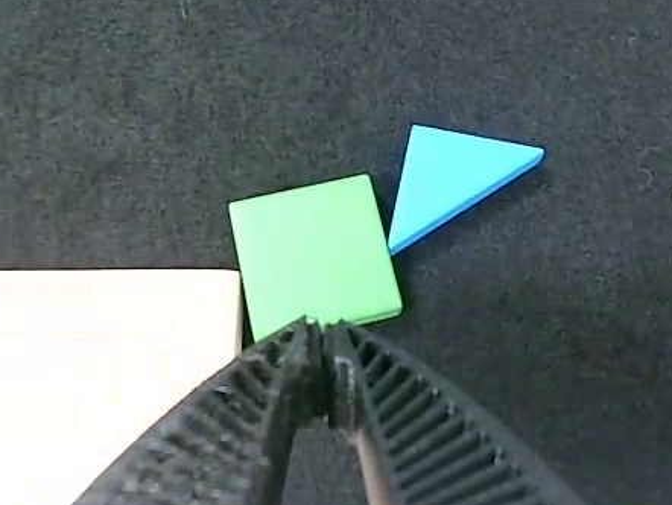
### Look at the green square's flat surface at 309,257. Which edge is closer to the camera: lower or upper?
Lower

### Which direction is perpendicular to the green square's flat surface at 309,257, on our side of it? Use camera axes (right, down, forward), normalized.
(-0.06, -0.29, -0.96)

